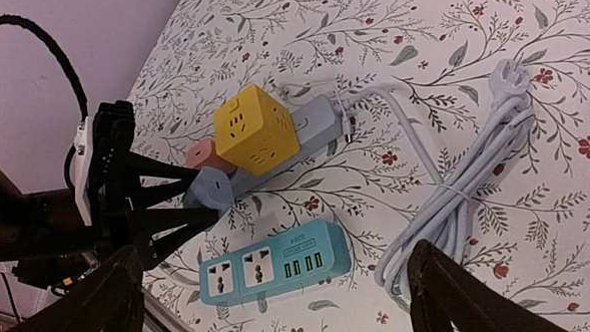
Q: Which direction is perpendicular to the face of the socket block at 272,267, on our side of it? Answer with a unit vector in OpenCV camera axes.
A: [-0.56, -0.34, -0.76]
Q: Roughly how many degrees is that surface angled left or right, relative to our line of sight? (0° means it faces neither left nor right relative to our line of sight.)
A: left by 37 deg
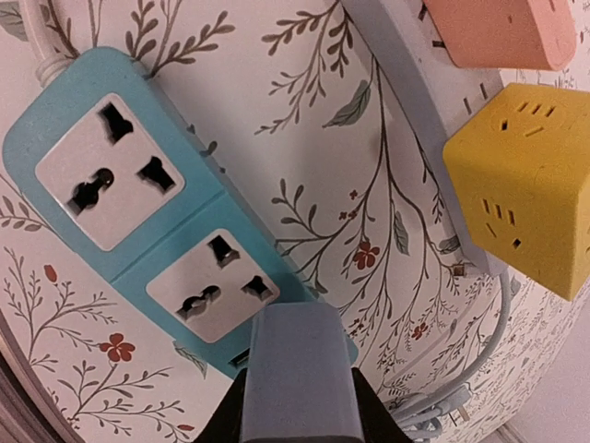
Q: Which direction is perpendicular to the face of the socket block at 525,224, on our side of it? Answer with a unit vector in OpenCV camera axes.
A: [-0.77, 0.64, -0.02]
